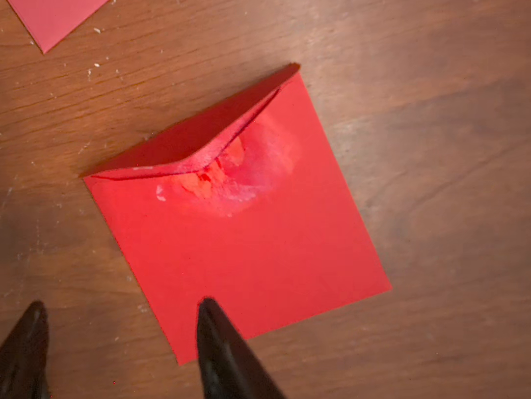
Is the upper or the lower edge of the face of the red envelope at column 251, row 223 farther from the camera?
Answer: Lower.
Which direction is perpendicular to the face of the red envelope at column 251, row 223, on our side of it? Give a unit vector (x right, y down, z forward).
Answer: [0.27, 0.37, -0.89]
